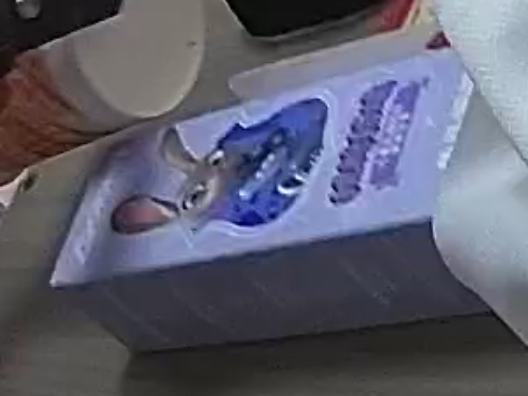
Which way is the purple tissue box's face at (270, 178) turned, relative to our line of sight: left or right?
left
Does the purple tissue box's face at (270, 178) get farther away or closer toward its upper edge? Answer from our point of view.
farther away
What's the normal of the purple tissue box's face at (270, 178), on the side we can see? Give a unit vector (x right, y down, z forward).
[-0.63, -0.56, -0.54]
